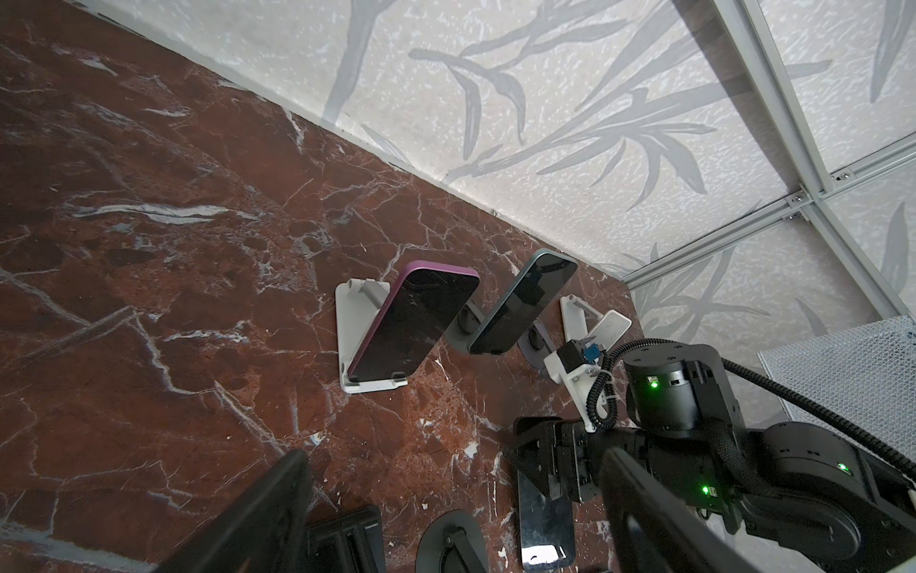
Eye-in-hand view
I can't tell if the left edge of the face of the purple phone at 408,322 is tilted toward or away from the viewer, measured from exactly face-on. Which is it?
Toward the viewer

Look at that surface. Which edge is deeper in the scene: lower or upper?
The lower edge

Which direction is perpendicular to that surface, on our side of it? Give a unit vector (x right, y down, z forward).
(0.37, 0.73, -0.58)

